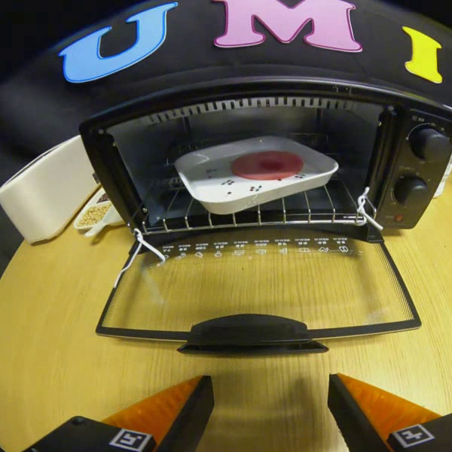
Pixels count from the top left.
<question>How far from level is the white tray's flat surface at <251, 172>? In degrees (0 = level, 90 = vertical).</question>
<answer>2 degrees</answer>
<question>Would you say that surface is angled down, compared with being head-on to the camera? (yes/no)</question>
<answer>no</answer>
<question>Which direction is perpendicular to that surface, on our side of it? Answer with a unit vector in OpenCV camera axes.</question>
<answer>[-0.18, -0.72, -0.67]</answer>
